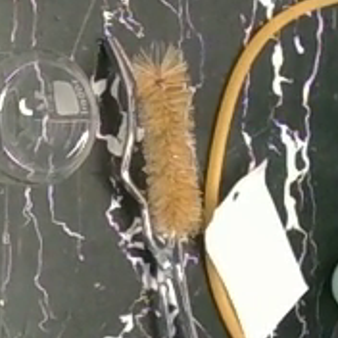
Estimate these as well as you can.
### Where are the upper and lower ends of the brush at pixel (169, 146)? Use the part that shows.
(161, 47) and (178, 243)

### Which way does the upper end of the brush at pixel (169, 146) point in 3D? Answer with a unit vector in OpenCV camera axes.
x=-0.08, y=-0.94, z=-0.32

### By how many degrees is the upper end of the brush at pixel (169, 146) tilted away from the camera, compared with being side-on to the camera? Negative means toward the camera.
-17

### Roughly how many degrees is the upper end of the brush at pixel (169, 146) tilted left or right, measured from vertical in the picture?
5 deg left

